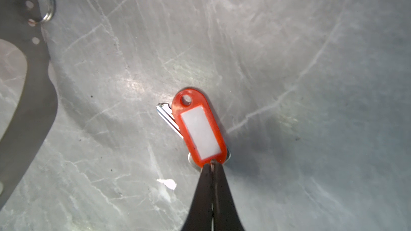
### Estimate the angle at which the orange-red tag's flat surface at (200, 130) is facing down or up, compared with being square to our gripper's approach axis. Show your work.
Normal (right, down, forward): x=-0.13, y=0.37, z=-0.92
Fingers: x=0.02, y=-0.63, z=0.77
Result: up by 18°

